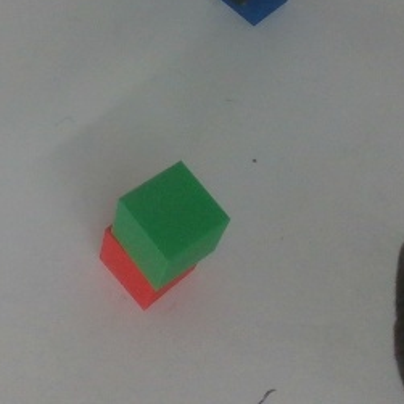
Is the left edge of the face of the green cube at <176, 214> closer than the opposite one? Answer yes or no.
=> yes
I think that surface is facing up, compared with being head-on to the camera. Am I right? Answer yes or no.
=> yes
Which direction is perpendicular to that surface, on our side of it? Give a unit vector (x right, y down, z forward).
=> (0.18, -0.38, -0.91)
